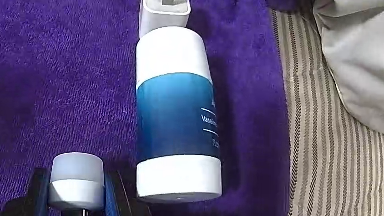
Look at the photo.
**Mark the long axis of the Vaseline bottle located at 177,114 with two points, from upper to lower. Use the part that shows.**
167,25 and 180,203

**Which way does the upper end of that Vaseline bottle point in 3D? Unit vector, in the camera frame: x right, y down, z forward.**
[-0.10, -0.91, 0.40]

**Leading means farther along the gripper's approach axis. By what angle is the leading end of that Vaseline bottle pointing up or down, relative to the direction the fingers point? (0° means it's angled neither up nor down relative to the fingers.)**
51° up

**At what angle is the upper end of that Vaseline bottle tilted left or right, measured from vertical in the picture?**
4° left

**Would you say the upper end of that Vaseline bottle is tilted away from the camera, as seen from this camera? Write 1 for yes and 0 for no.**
1

